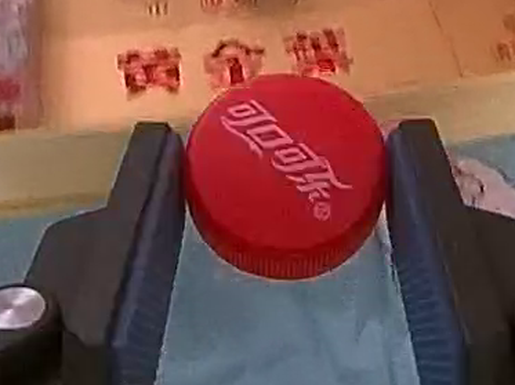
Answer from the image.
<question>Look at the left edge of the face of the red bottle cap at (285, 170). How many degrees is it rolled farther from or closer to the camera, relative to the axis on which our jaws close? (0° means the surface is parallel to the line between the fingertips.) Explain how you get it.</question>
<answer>Normal (right, down, forward): x=0.00, y=-0.33, z=-0.94
Line between the fingertips: x=1.00, y=0.01, z=-0.02
Result: Closer by 1°</answer>
